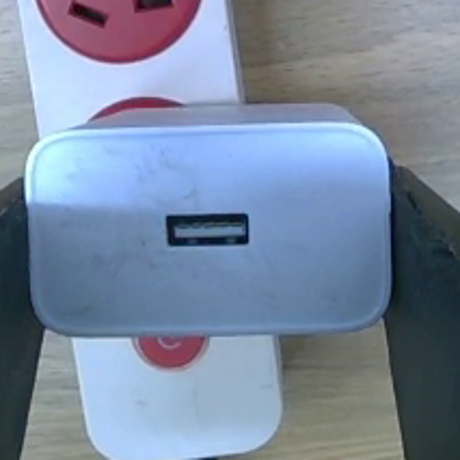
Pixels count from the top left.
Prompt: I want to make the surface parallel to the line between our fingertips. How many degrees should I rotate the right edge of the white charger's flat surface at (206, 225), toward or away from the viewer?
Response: Turn it away from the viewer by 4°.

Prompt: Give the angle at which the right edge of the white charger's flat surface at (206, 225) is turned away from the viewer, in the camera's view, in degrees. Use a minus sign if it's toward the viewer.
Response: -7

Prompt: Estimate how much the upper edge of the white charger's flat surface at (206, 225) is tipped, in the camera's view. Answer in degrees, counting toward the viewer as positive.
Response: 10

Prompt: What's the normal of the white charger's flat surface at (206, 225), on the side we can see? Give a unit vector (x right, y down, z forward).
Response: (-0.10, 0.18, -0.98)

